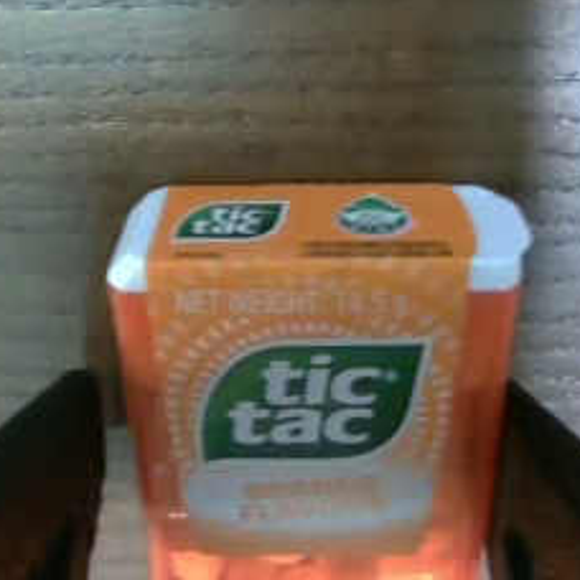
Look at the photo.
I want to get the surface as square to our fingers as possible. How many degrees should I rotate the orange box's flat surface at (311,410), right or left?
Turn it 3 degrees left
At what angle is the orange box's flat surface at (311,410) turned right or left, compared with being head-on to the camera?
2 degrees right
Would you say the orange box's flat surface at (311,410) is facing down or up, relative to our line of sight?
Down
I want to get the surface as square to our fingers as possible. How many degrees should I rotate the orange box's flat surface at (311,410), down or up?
Turn it 6 degrees down
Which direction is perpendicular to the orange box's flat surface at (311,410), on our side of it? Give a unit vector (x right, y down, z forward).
[0.01, 0.53, -0.85]
